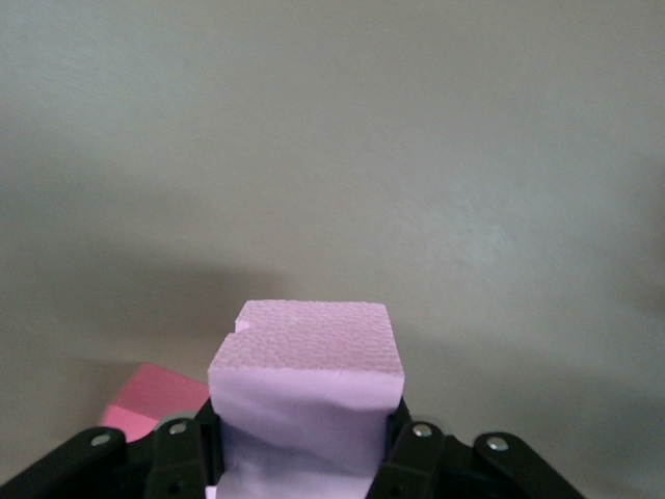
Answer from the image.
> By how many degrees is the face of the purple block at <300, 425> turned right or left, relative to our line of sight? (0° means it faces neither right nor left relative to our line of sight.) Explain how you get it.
Normal (right, down, forward): (0.06, 0.23, -0.97)
Result: 0 degrees
